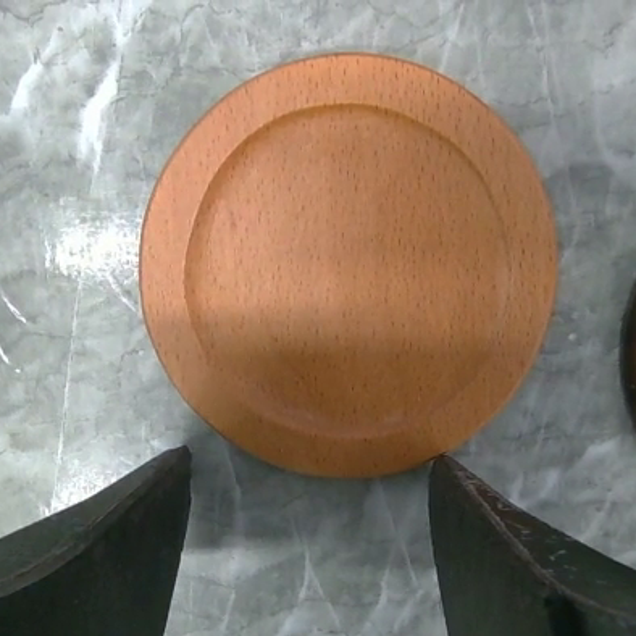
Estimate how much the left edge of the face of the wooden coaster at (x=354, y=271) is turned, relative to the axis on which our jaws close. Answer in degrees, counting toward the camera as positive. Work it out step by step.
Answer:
Normal (right, down, forward): x=-0.04, y=0.12, z=-0.99
Line between the fingertips: x=1.00, y=0.01, z=-0.03
Result: 0
